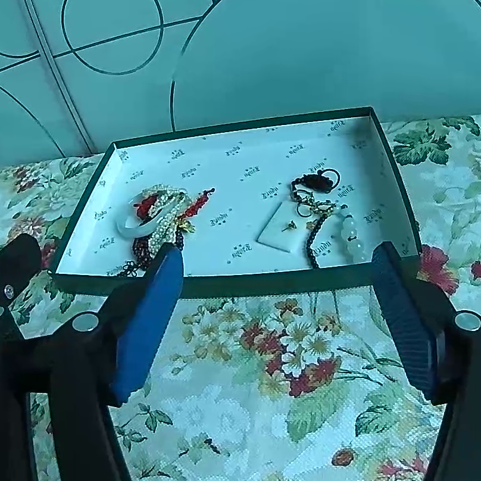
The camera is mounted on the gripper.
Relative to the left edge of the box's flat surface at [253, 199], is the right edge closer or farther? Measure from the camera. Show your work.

Normal (right, down, forward): (-0.22, -0.61, -0.76)
Result: Closer

